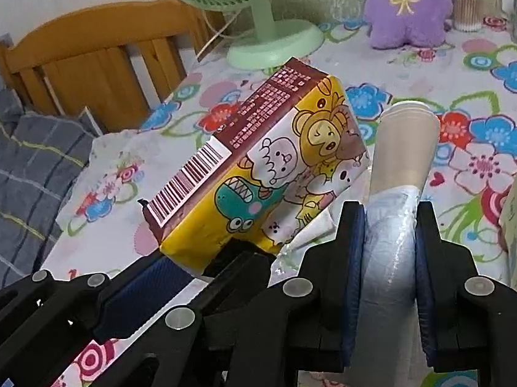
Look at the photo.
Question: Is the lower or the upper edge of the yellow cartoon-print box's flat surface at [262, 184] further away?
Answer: the lower edge

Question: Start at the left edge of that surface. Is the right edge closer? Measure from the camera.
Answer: no

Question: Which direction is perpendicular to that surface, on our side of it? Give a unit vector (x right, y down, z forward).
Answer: (0.51, 0.47, -0.72)

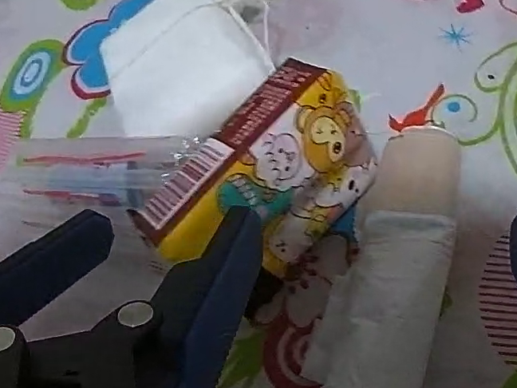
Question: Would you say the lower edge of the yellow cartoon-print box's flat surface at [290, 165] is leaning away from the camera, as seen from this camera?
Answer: yes

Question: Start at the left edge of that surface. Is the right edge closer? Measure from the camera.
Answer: no

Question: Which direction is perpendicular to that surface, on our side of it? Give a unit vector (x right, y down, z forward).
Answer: (0.51, 0.28, -0.82)

